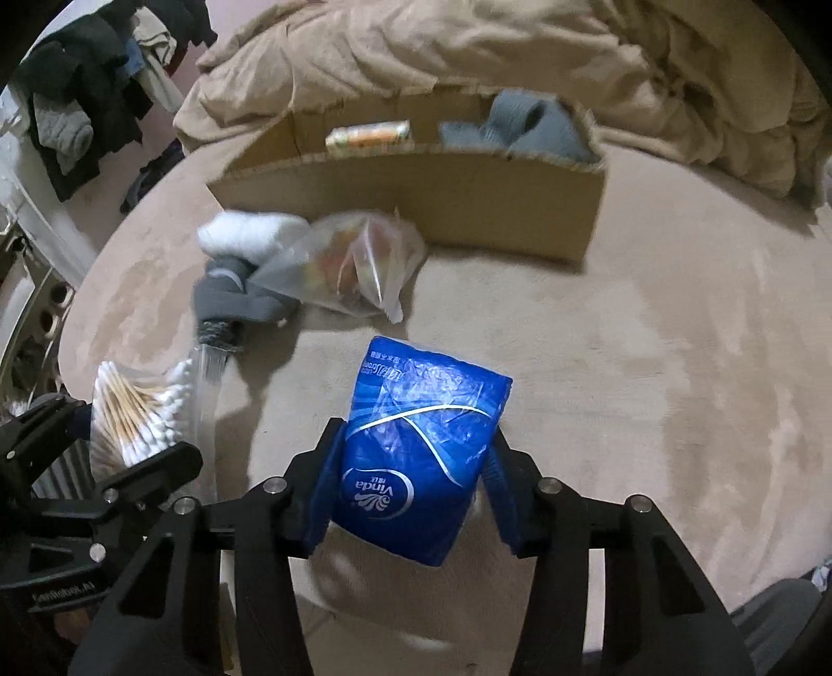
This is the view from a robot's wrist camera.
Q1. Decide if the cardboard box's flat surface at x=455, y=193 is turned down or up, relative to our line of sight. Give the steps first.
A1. Normal (right, down, forward): [-0.23, 0.87, -0.43]
Result: down

